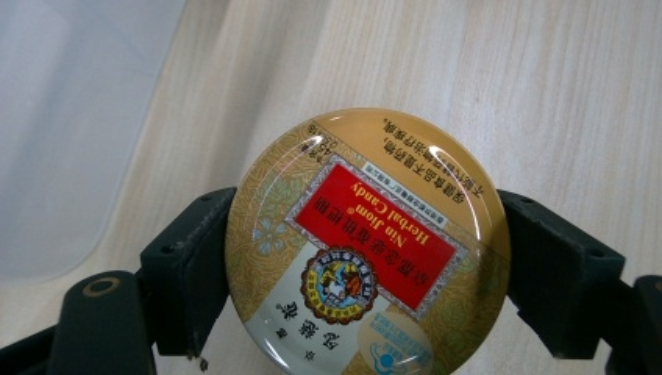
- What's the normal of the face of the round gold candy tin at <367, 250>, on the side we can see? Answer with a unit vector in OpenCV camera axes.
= [-0.01, -0.03, -1.00]
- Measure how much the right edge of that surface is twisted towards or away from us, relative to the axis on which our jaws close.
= Towards us by 1°.
